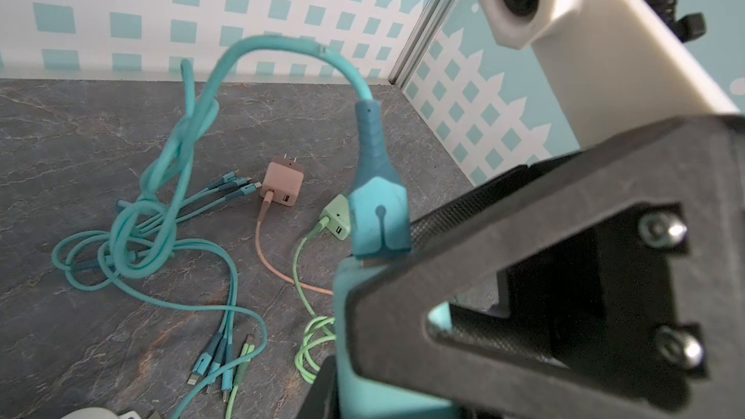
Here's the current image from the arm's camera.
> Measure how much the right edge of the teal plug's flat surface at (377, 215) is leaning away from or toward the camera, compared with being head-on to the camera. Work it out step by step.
Normal (right, down, forward): (-0.05, -0.04, -1.00)
Result: 2° toward the camera.
